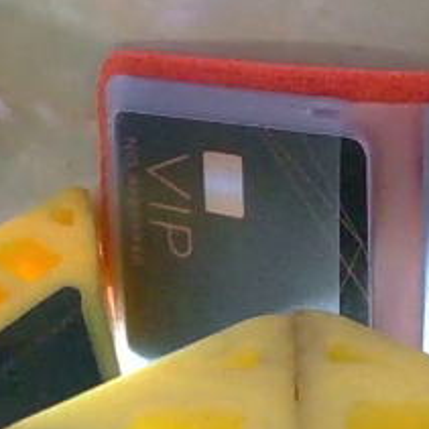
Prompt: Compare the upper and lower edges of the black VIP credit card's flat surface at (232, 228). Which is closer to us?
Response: upper

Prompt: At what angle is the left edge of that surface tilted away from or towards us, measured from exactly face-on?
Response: away by 35 degrees

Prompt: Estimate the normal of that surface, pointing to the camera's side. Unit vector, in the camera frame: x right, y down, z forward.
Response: x=-0.57, y=0.29, z=-0.77

